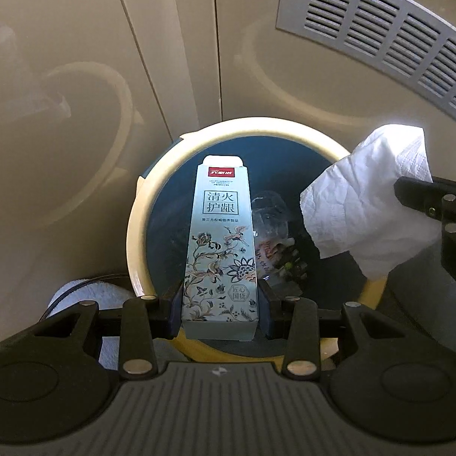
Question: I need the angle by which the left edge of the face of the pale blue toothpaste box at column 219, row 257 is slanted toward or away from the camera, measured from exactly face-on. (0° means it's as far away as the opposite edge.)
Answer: 1° toward the camera.

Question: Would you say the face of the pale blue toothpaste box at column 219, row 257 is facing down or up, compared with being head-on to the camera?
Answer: Up.

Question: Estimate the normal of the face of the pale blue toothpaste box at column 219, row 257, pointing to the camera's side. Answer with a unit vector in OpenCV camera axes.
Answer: [0.04, -0.67, -0.74]

